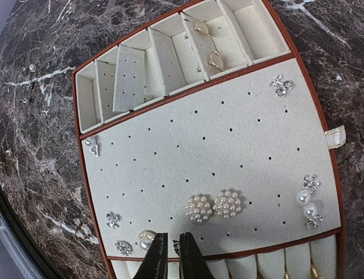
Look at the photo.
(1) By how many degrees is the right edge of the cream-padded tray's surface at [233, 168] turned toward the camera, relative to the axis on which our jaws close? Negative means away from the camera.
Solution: 24
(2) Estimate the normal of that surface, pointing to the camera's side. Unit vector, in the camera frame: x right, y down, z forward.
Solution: (-0.37, -0.06, -0.93)
